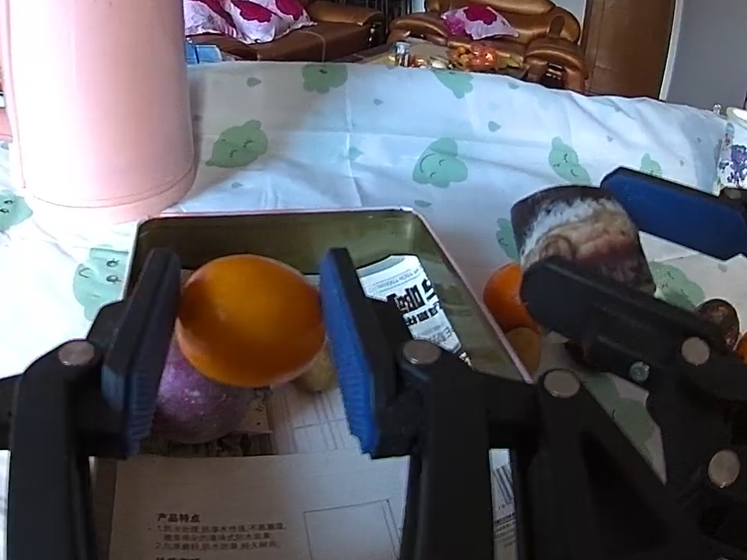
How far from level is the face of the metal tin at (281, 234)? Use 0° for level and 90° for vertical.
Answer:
89°
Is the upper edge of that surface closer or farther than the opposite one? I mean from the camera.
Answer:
Closer
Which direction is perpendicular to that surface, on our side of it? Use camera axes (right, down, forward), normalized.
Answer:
[0.25, 0.63, -0.73]
